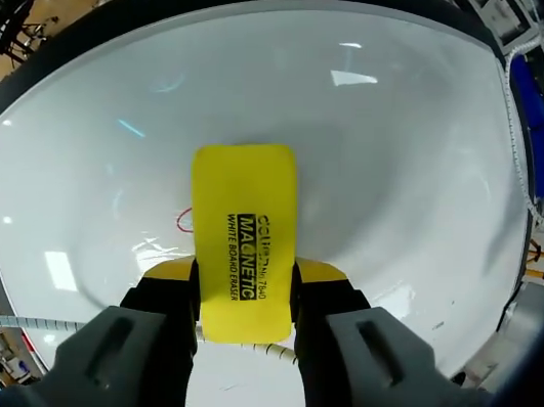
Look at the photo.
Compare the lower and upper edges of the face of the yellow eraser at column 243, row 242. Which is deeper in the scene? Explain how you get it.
Normal (right, down, forward): (0.13, 0.12, -0.98)
Result: lower
